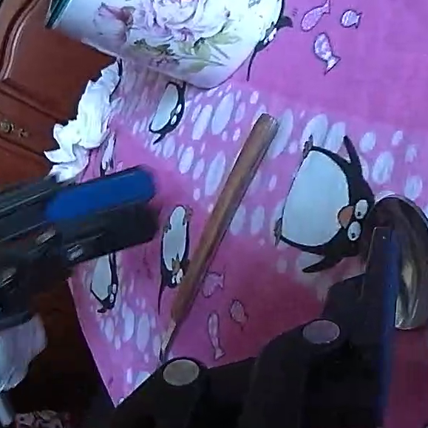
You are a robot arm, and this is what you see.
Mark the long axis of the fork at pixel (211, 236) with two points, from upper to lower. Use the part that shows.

(271, 116) and (160, 358)

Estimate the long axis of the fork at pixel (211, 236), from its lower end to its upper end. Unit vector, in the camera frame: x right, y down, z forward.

(0.42, -0.86, -0.28)

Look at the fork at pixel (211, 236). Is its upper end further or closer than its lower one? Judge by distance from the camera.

closer

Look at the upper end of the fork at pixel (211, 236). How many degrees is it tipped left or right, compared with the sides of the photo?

24 deg right

